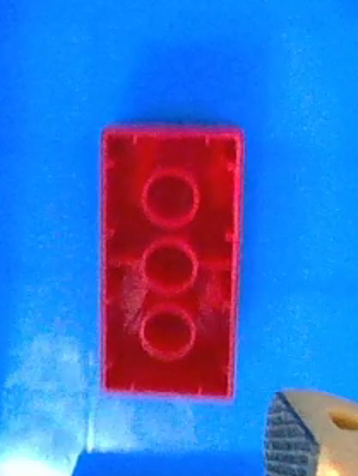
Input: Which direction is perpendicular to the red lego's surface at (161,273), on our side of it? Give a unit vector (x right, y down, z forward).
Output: (-0.04, 0.24, -0.97)
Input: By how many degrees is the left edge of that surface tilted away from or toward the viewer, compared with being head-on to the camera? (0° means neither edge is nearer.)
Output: 4 deg away from the viewer
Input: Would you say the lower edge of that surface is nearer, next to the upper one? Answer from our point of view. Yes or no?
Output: no
